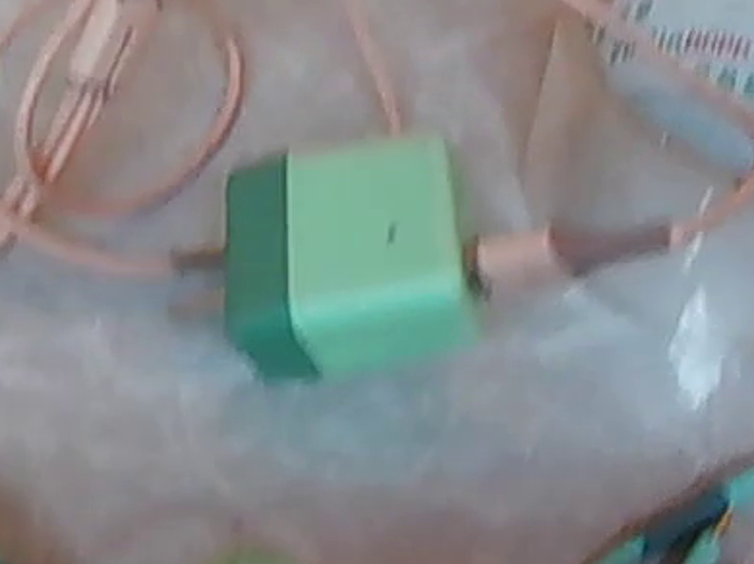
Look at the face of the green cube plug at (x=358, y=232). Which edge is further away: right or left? left
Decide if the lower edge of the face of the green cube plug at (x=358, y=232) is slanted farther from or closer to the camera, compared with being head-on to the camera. closer
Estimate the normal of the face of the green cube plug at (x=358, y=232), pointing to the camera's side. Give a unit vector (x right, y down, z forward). x=-0.17, y=-0.50, z=-0.85
